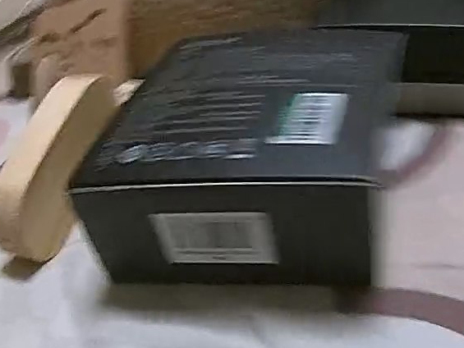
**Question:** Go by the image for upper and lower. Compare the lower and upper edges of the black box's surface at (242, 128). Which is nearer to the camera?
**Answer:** The lower edge.

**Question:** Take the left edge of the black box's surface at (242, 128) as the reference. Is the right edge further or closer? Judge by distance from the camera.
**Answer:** Closer.

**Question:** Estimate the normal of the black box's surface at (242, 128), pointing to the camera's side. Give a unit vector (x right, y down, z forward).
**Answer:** x=-0.21, y=-0.78, z=-0.59

